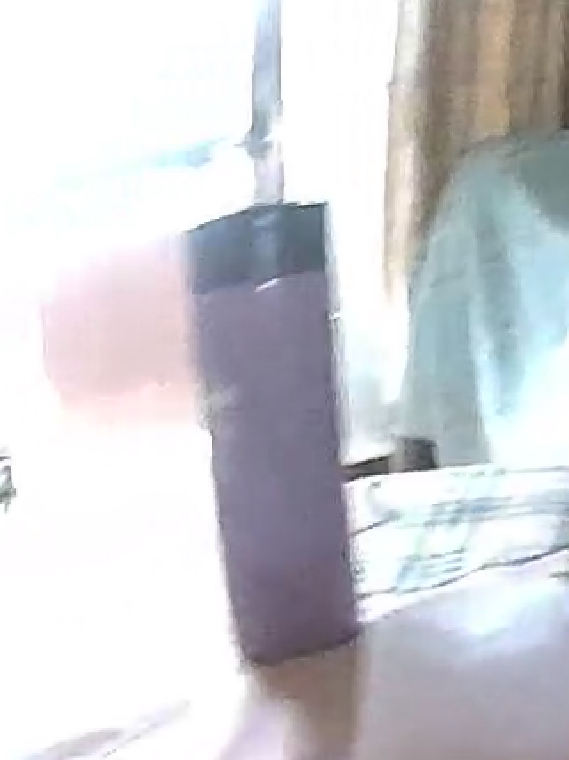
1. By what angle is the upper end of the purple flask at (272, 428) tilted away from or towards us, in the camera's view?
Towards us by 5°
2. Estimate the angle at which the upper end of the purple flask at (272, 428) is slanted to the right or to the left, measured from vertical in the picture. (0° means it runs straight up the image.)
To the left by 6°
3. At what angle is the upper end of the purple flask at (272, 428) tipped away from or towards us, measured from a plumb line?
Away from us by 5°
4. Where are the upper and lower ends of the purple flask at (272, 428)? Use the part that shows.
(254, 205) and (305, 653)
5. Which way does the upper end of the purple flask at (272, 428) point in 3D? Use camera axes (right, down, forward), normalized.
(-0.15, -0.99, -0.04)
